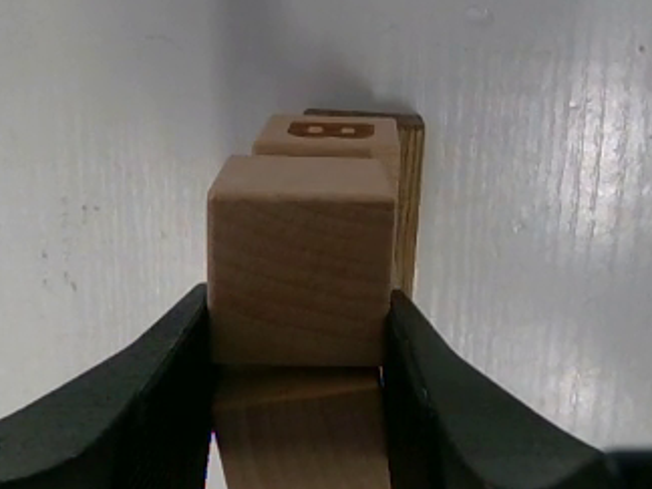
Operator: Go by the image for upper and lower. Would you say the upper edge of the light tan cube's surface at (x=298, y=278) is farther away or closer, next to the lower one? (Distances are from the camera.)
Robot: closer
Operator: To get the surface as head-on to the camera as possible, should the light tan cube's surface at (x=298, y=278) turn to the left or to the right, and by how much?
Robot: turn it 6° to the right
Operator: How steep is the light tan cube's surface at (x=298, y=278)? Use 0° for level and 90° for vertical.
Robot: 2°
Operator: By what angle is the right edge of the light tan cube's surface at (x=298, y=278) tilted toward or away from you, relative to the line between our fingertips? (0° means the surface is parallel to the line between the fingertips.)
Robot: 2° toward me
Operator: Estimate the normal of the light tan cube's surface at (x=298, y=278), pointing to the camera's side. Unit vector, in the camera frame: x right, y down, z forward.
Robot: x=-0.06, y=0.34, z=-0.94
